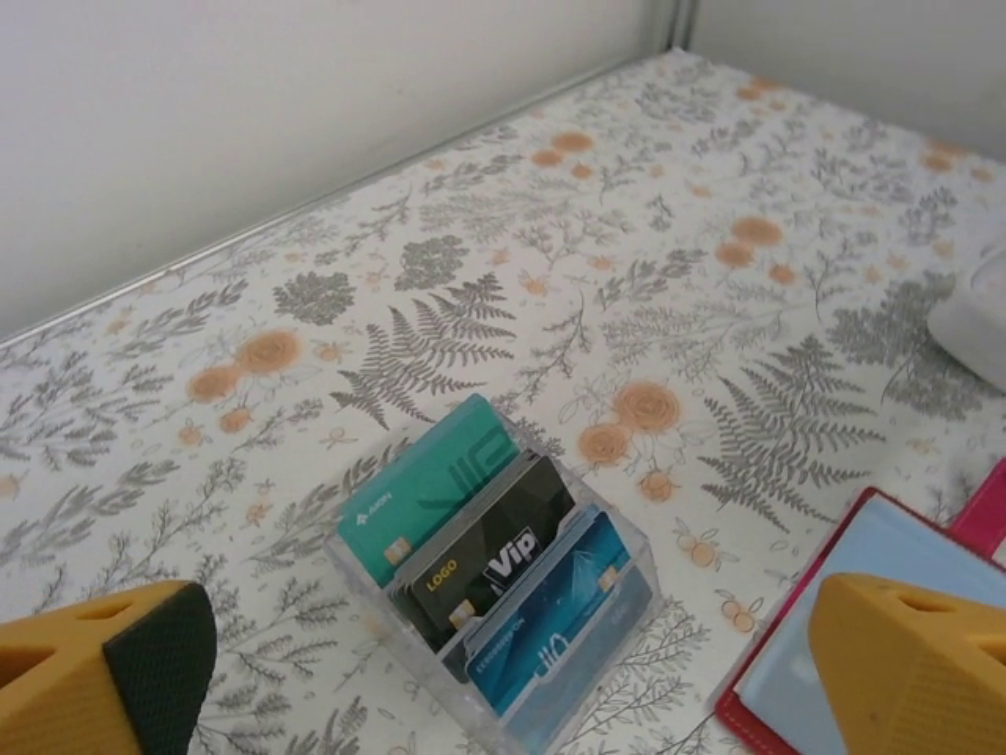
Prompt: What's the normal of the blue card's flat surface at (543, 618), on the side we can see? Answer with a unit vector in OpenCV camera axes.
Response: x=0.55, y=-0.06, z=-0.83

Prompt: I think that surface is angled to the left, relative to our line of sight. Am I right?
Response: no

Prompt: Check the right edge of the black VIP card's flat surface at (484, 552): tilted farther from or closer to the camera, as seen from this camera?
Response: farther from the camera

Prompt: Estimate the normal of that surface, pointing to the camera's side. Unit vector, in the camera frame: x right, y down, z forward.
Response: x=0.56, y=-0.06, z=-0.83

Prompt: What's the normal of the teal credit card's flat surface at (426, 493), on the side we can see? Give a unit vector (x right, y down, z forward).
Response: x=0.53, y=-0.13, z=-0.84

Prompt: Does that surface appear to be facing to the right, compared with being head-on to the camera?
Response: yes

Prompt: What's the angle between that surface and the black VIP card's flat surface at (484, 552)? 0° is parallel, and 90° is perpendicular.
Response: 4°

